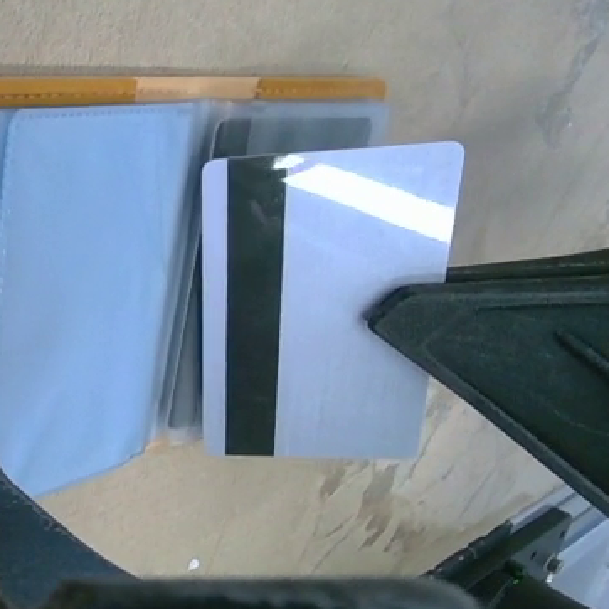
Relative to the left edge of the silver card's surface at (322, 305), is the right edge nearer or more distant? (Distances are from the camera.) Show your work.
Normal (right, down, forward): (0.28, 0.37, -0.88)
Result: more distant
